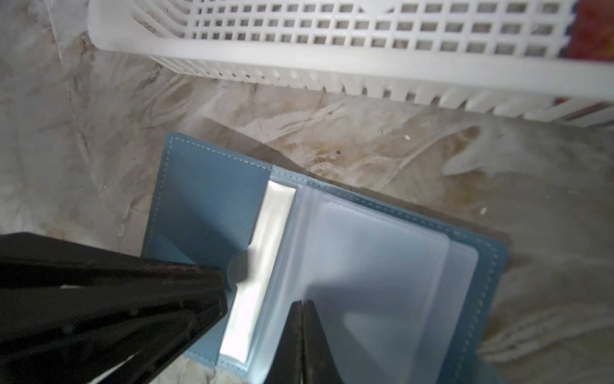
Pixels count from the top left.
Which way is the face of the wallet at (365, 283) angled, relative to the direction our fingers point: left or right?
Left
